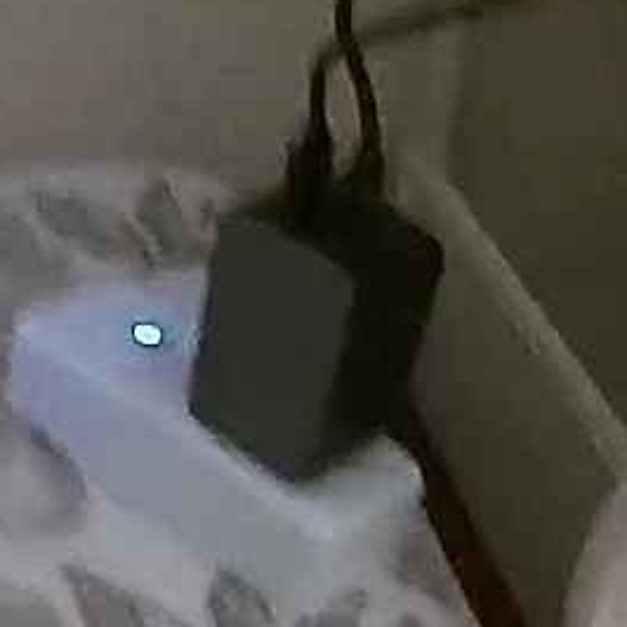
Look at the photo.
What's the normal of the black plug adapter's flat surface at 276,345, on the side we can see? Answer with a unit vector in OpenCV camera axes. [-0.59, 0.29, -0.75]
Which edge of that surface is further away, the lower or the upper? the lower edge
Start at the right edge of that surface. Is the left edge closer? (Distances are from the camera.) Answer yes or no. no
